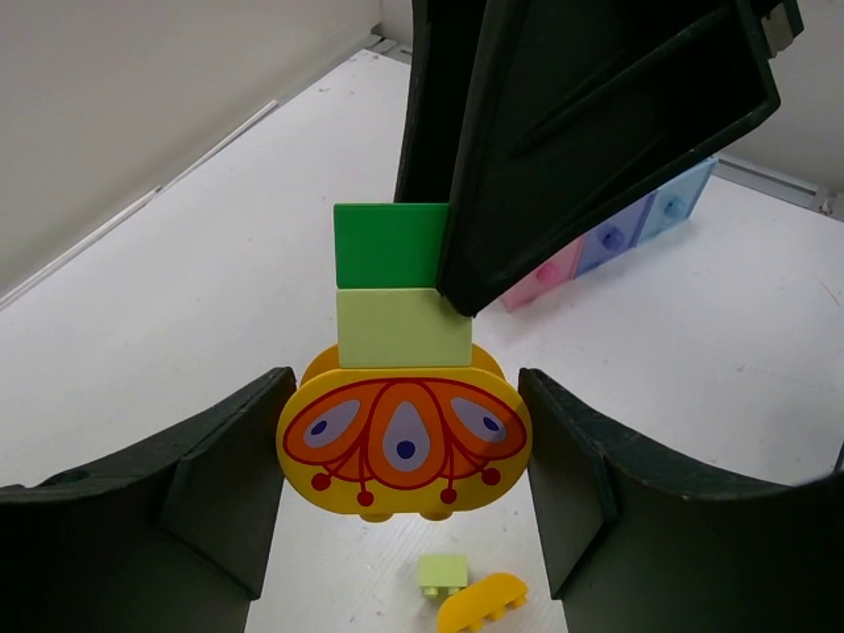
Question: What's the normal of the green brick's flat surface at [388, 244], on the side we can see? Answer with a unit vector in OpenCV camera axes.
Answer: [0.06, 0.13, -0.99]

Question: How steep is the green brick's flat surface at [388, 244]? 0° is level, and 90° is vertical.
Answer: 43 deg

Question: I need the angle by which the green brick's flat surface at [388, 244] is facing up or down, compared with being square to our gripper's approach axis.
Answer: up by 43 deg

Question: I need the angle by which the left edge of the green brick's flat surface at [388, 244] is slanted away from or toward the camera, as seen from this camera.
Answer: 0 deg

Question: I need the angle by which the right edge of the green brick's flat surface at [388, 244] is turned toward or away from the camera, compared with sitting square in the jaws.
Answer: away by 4 deg

